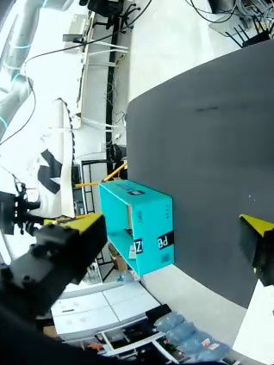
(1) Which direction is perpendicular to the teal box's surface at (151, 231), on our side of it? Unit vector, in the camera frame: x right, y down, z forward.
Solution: (0.45, 0.15, -0.88)
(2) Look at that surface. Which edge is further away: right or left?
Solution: Right
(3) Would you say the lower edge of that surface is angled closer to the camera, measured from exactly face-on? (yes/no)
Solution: No
